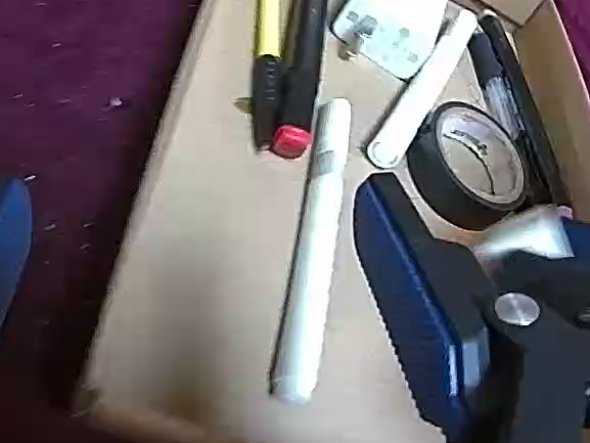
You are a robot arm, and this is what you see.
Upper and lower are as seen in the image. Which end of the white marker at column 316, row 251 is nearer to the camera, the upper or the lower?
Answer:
Lower.
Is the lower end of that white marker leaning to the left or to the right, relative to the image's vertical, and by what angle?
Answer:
Left by 9°.
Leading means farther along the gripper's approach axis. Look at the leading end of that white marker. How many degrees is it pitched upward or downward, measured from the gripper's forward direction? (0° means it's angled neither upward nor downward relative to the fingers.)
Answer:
Up by 25°.
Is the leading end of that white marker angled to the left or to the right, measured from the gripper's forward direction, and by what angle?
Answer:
Right by 16°.
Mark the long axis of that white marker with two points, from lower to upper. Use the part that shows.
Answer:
column 289, row 402 and column 336, row 98
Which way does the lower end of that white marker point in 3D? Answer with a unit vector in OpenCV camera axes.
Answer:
x=-0.14, y=0.83, z=-0.54
